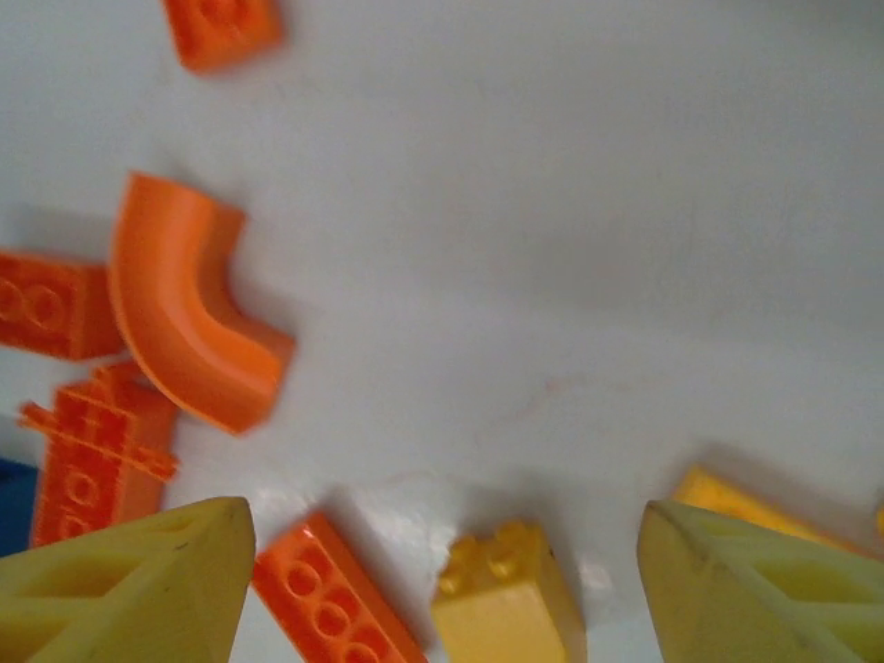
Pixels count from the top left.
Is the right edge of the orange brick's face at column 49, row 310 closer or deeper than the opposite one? Closer.
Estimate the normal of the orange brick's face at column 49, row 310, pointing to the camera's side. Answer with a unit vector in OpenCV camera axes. (-0.22, 0.09, -0.97)
